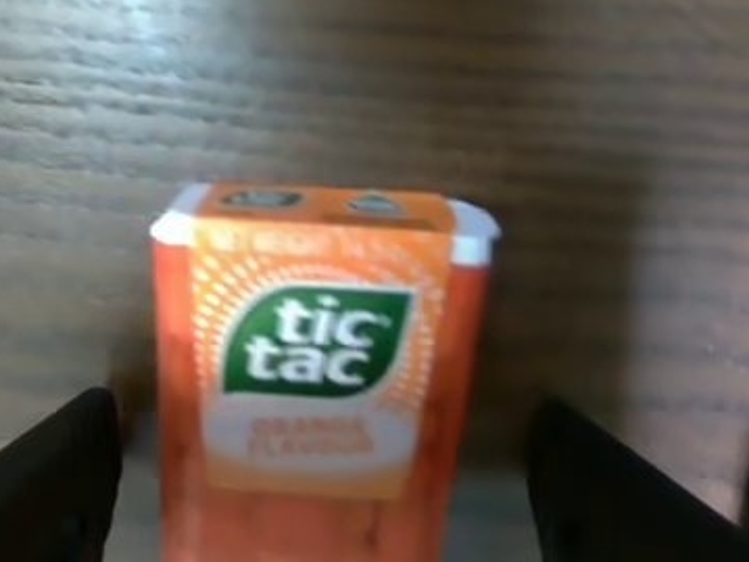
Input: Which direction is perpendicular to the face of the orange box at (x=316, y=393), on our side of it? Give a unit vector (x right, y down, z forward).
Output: (0.07, 0.42, -0.90)
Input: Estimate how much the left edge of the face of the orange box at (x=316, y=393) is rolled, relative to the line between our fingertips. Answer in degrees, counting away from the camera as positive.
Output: -3
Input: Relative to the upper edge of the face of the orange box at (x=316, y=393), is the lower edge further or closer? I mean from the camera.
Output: Further.
